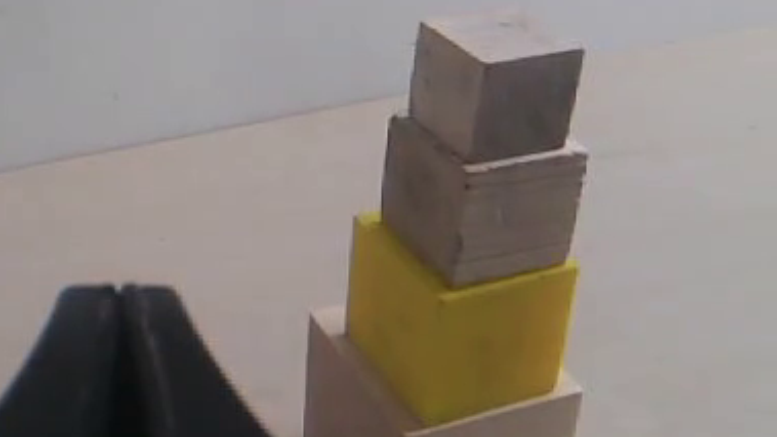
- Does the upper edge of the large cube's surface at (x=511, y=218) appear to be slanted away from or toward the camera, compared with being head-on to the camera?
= toward
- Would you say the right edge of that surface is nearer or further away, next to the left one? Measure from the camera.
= further away
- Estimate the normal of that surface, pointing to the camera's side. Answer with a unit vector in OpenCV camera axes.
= (0.50, 0.51, -0.70)
